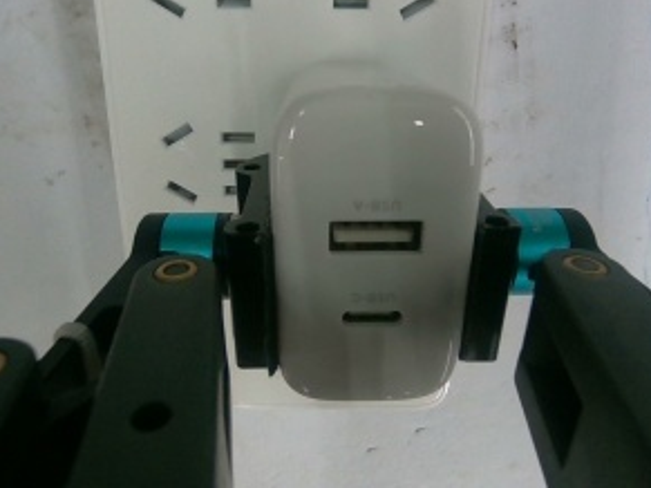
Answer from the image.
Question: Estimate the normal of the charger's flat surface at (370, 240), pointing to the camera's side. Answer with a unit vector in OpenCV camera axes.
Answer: [0.02, 0.39, -0.92]

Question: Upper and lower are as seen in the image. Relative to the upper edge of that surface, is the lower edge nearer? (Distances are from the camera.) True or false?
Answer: False

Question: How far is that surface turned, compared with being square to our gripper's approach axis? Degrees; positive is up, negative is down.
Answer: -2

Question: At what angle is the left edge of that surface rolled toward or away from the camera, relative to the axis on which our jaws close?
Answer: 0 degrees

